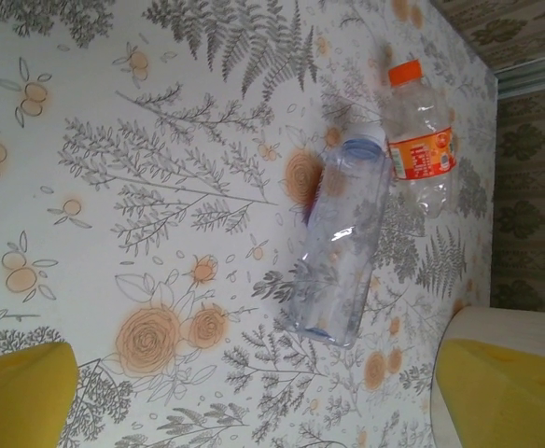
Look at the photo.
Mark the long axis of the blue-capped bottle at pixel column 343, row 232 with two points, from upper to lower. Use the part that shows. column 368, row 123 and column 319, row 340
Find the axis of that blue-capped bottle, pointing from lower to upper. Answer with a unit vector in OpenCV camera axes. x=0.26, y=-0.91, z=0.31
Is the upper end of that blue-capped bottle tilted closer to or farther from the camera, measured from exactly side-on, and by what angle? 21 deg farther
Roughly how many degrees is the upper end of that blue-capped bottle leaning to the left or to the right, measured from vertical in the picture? 13 deg right
